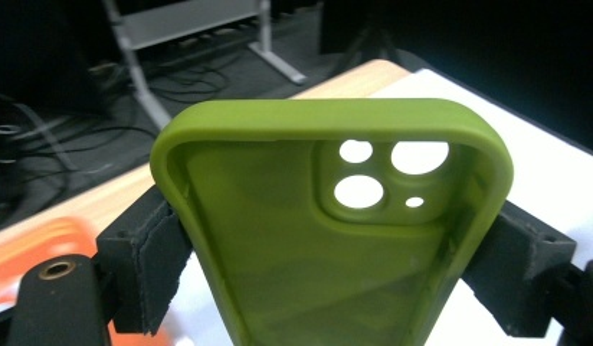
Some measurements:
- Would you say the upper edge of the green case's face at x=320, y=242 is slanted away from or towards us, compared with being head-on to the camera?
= towards us
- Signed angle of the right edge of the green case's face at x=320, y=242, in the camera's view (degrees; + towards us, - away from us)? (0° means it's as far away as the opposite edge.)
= 0
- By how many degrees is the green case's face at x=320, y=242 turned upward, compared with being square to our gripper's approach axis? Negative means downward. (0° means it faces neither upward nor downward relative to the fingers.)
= -13
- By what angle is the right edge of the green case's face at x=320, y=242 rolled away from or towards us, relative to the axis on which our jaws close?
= 4 degrees towards us
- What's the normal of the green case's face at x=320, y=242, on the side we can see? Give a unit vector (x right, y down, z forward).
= [-0.05, 0.51, -0.86]
